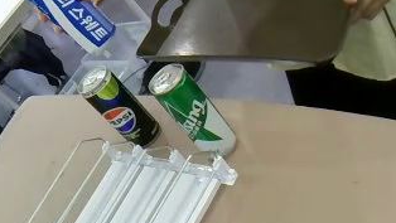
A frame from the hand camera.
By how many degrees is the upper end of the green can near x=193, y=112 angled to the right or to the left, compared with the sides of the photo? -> 40° left
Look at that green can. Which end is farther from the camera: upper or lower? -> lower
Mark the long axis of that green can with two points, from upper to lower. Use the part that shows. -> x=158, y=71 and x=227, y=154
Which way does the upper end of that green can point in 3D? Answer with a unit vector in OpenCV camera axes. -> [-0.57, -0.70, -0.43]
